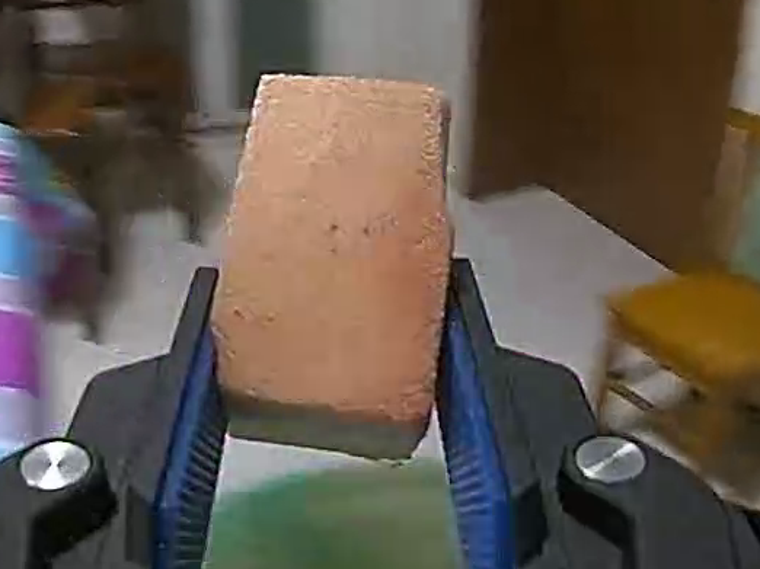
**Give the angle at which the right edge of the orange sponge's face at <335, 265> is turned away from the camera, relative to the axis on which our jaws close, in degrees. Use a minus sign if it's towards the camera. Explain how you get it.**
Normal (right, down, forward): x=0.00, y=-0.51, z=-0.86
Line between the fingertips: x=1.00, y=0.00, z=0.05
Result: -3

